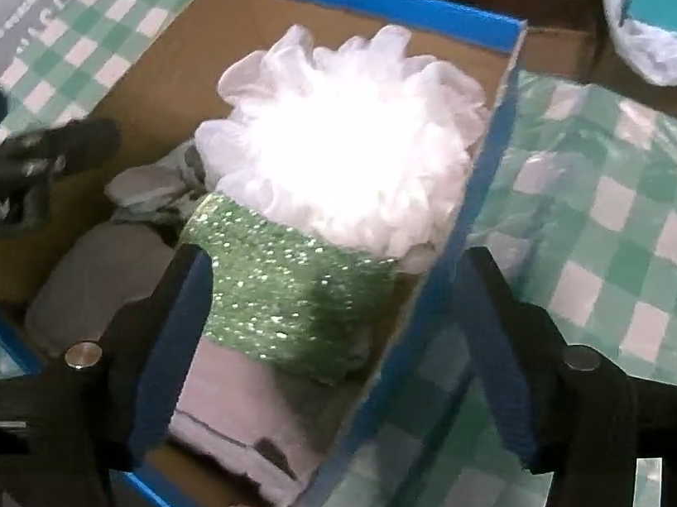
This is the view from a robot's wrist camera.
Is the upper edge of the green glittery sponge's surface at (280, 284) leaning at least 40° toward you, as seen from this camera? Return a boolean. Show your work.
Normal (right, down, forward): (0.24, 0.38, -0.89)
Result: false
